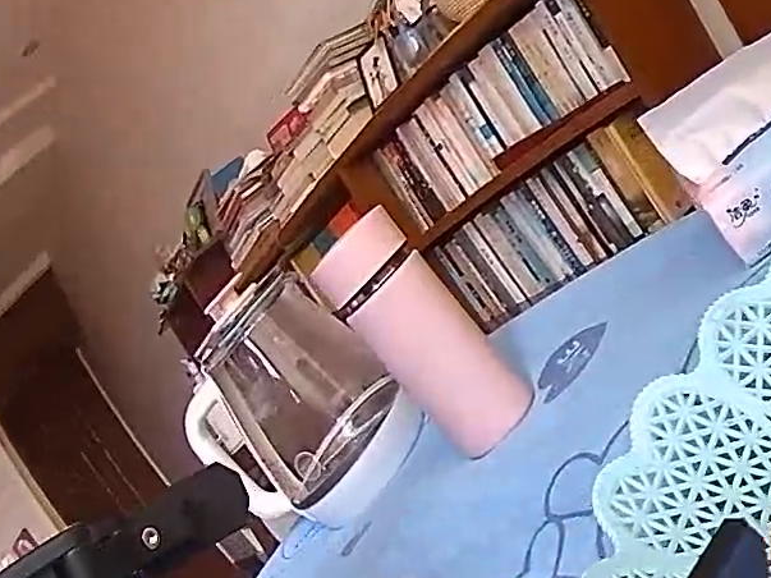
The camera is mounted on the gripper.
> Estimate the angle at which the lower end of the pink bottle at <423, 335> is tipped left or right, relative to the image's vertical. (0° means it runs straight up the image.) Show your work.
Ends: lower <507, 434>; upper <345, 232>
Result: Right by 39 degrees
